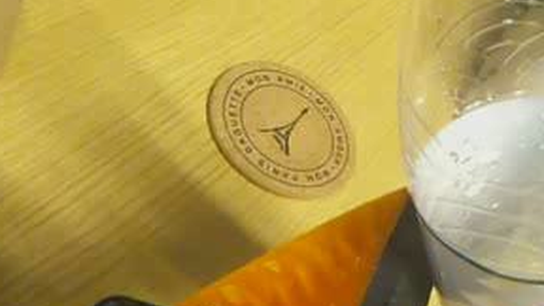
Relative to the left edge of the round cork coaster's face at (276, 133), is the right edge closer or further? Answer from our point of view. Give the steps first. Normal (right, down, forward): [0.31, -0.53, -0.79]
Result: further
